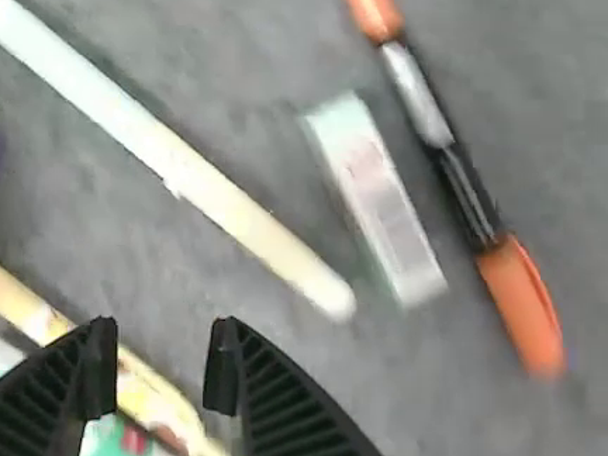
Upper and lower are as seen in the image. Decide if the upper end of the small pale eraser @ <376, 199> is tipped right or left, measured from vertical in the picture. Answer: Left.
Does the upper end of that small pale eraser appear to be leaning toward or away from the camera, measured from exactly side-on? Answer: Toward.
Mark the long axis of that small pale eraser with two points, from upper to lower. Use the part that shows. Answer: <326, 103> and <429, 298>
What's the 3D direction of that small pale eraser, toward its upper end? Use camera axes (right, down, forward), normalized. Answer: [-0.46, -0.85, -0.24]
